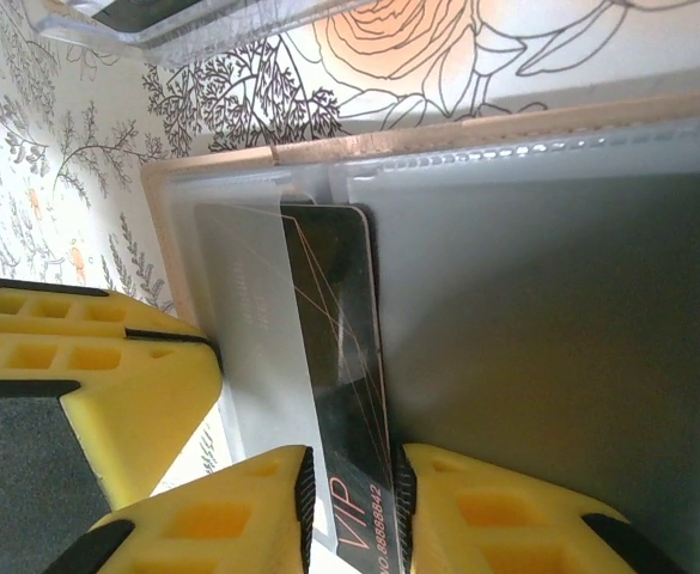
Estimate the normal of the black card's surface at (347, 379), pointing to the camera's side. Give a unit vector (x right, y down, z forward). x=-0.64, y=0.26, z=-0.72
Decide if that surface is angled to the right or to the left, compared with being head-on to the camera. to the left
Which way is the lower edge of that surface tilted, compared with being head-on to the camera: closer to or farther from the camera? farther from the camera
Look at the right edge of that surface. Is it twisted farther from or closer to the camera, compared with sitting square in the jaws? closer to the camera
